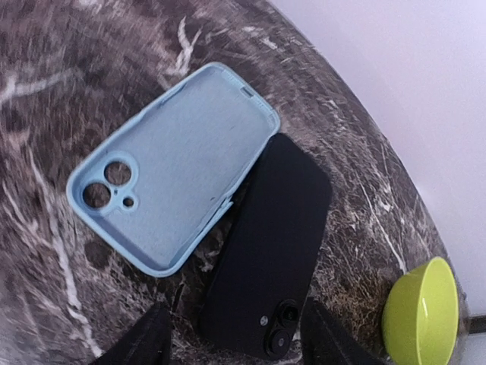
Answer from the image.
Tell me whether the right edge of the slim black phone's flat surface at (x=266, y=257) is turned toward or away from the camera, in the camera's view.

Away.

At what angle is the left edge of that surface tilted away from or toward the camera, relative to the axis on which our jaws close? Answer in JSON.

{"direction": "toward", "degrees": 32}

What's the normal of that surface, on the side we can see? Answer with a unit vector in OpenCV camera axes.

[0.55, -0.27, -0.79]

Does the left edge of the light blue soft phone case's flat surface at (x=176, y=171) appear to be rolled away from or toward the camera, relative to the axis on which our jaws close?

Toward.

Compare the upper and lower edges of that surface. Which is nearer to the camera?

Lower.

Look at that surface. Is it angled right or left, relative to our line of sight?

Right.

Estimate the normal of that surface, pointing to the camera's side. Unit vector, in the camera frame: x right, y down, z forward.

[0.46, -0.33, -0.82]

